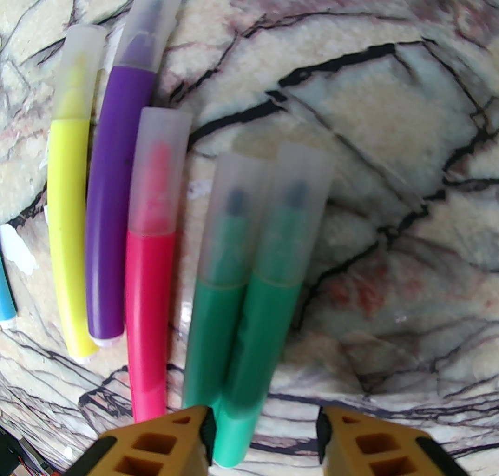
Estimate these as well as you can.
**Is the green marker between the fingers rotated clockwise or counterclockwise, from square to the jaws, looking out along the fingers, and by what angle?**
15 degrees clockwise

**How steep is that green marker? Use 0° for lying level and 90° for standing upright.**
3 degrees

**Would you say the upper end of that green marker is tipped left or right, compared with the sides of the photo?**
right

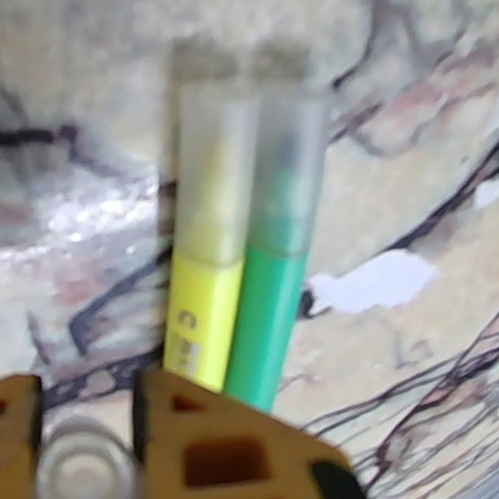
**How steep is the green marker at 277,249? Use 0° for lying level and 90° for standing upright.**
1 degree

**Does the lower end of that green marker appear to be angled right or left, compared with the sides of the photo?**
left

